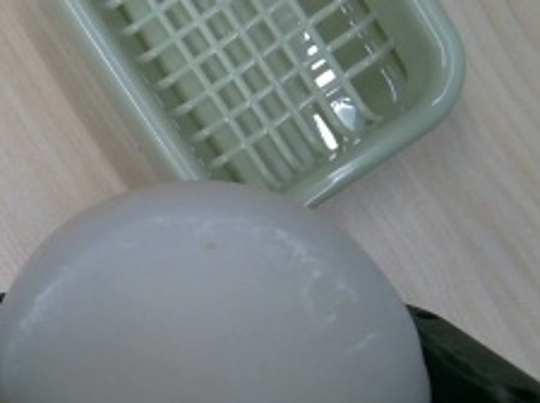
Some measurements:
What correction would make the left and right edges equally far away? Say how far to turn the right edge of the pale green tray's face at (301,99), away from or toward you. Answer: turn it 10 degrees toward me
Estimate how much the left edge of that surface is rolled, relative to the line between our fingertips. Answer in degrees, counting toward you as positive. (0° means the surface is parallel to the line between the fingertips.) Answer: -8
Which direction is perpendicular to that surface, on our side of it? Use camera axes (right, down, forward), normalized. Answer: [0.12, 0.00, -0.99]
